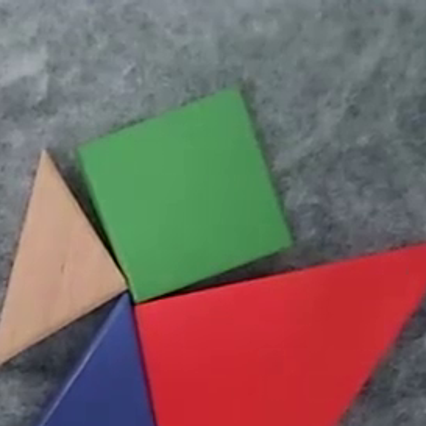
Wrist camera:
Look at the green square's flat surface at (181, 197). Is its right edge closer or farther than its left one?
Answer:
farther
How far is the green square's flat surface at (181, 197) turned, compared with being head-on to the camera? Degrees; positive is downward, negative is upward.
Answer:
-10
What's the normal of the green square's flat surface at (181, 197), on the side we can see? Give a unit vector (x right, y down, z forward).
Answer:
(0.23, -0.15, -0.96)
